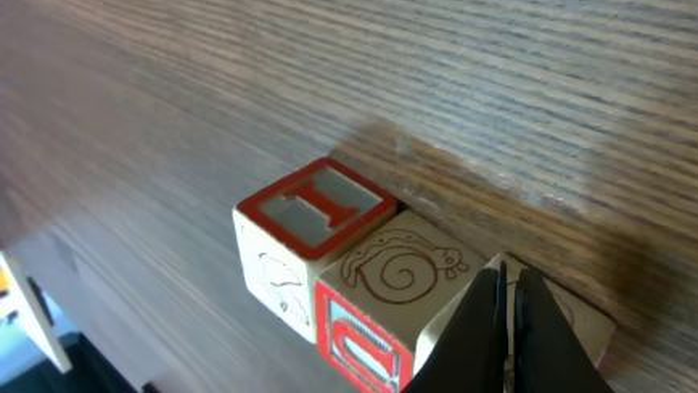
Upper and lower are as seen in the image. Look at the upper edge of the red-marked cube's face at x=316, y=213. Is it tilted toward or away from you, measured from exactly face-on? away
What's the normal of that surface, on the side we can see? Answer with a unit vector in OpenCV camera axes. (-0.05, -0.76, -0.65)
